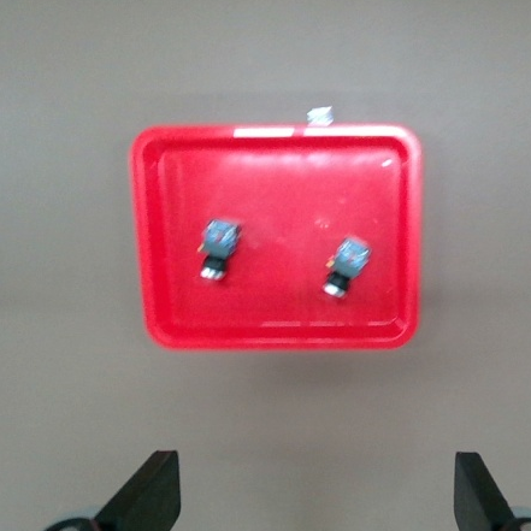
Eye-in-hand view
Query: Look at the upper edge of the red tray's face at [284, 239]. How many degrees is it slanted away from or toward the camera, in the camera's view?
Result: 5 degrees toward
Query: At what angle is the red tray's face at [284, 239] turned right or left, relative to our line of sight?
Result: 8 degrees left
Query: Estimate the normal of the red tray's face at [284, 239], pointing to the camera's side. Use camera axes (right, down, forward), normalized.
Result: [-0.17, 0.15, -0.97]
